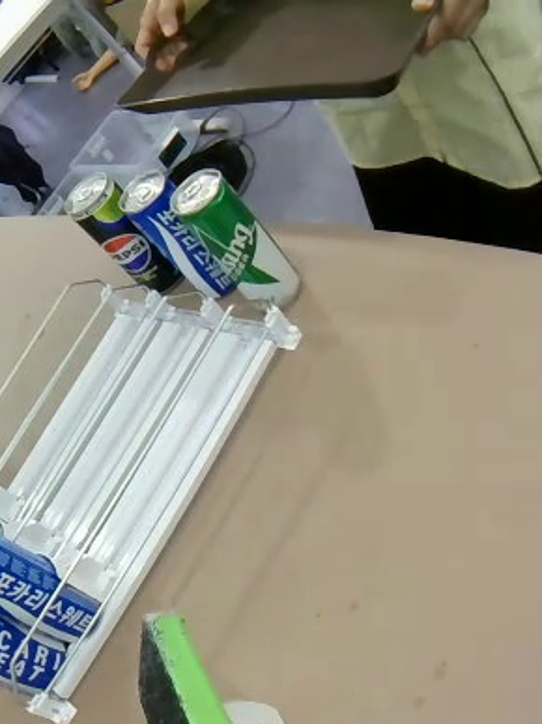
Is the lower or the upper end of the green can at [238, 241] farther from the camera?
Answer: the lower end
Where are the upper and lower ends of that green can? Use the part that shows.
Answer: [185, 181] and [289, 303]
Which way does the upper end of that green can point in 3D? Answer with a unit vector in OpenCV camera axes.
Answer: [-0.53, -0.62, -0.57]
